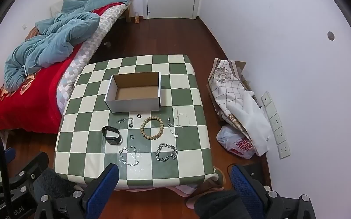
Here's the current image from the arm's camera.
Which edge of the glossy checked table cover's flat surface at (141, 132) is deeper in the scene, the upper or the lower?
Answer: The upper edge
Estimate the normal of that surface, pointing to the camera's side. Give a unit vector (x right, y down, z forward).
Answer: (0.07, -0.54, -0.84)
